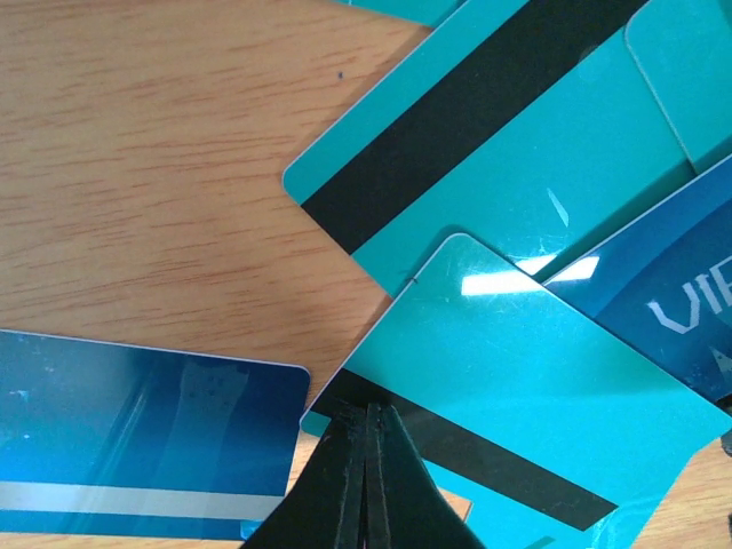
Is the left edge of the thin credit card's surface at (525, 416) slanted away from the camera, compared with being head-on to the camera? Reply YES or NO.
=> NO
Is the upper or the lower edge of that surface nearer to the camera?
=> upper
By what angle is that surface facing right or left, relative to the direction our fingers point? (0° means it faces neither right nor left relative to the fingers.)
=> right by 6 deg
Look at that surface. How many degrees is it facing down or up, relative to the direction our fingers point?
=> 0 deg
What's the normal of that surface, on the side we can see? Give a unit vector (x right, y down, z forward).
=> [0.10, 0.45, -0.89]
